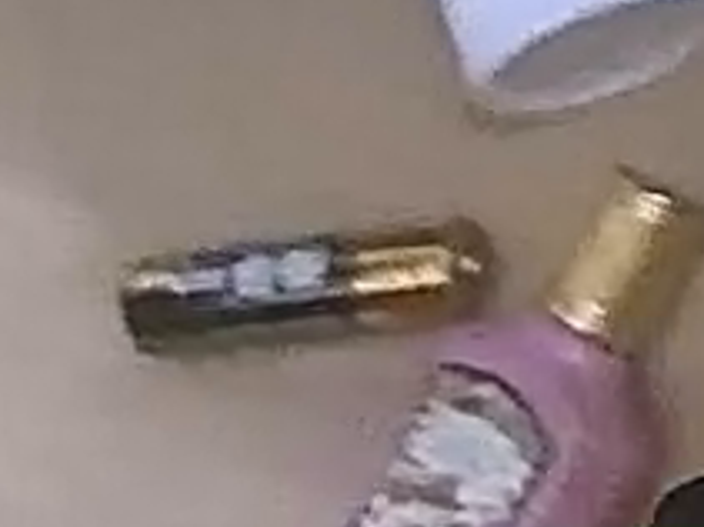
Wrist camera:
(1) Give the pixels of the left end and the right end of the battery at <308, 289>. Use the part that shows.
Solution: <116, 307> and <501, 269>
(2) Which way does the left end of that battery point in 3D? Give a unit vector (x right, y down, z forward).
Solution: (-0.87, 0.10, 0.49)
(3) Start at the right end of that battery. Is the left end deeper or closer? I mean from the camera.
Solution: deeper
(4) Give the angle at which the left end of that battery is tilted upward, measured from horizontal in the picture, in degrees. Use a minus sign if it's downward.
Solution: -6
